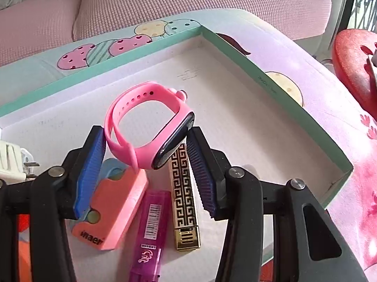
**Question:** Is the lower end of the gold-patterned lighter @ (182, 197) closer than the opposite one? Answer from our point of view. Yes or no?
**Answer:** yes

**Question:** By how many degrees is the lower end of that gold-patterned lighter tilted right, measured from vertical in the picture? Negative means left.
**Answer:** 7

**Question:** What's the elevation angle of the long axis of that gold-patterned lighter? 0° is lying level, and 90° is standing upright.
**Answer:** 2 degrees

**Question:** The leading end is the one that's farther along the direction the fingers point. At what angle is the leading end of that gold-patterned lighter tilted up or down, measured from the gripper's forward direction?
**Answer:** 28 degrees up

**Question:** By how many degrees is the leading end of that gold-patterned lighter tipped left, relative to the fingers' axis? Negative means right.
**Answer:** 2

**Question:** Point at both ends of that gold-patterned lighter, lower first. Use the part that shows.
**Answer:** (187, 250) and (175, 144)

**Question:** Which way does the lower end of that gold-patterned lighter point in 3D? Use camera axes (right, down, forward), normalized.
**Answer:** [0.16, 0.87, -0.47]

